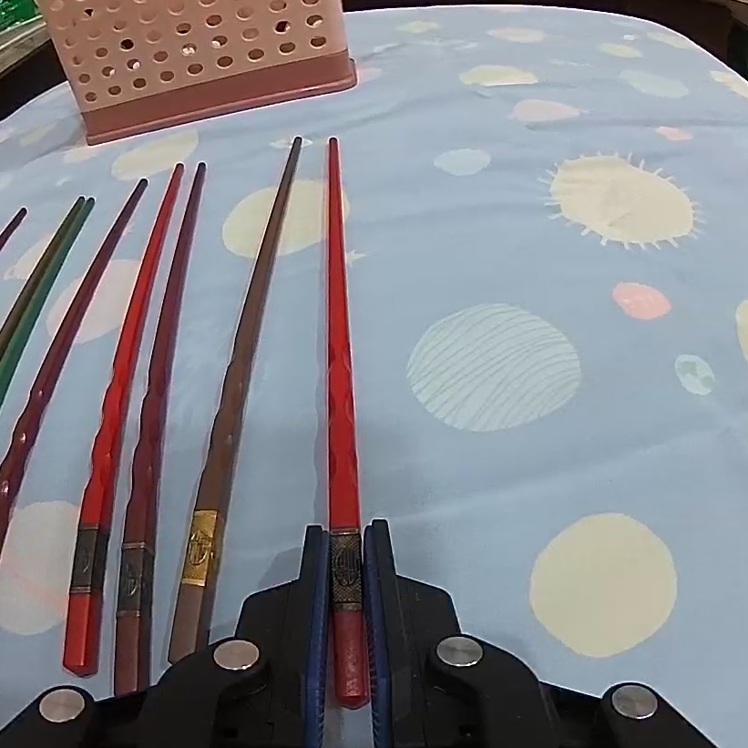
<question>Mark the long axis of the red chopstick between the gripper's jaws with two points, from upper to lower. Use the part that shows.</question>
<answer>332,138 and 351,708</answer>
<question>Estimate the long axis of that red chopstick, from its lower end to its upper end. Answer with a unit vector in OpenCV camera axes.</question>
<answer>(-0.06, -0.74, 0.67)</answer>
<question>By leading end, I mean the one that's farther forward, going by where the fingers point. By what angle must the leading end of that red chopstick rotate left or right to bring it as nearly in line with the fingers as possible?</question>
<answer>Turn it 3 degrees right</answer>
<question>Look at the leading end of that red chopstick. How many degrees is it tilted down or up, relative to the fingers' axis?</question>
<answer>36 degrees up</answer>
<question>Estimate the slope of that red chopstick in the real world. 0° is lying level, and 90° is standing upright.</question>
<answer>1 degree</answer>
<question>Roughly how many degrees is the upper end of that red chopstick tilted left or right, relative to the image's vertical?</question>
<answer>2 degrees left</answer>
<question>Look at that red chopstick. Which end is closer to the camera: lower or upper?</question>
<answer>The lower end</answer>
